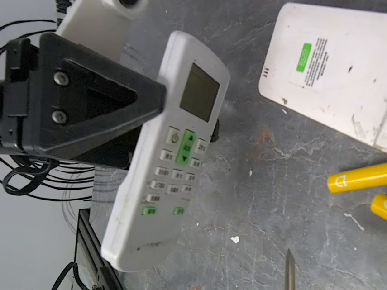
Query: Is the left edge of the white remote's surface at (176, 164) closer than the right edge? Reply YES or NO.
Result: YES
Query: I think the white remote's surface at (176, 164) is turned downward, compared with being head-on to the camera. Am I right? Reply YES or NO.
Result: YES
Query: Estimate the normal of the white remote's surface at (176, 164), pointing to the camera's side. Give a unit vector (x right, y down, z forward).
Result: (0.70, 0.27, -0.66)
